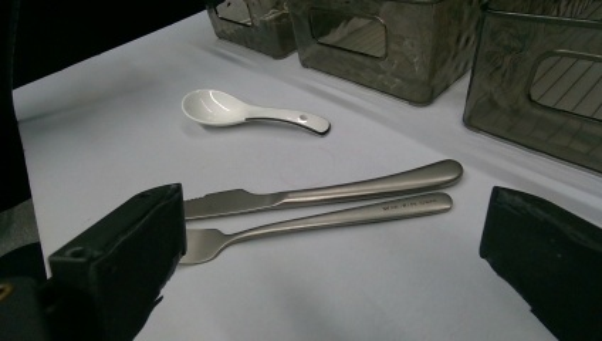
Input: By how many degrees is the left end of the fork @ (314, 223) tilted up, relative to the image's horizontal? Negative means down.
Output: -10
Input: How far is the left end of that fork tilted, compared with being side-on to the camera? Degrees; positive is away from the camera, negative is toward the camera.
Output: 7
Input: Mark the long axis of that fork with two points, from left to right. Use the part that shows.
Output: (177, 246) and (452, 200)
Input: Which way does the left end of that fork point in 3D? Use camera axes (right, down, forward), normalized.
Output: x=-0.98, y=0.19, z=0.11
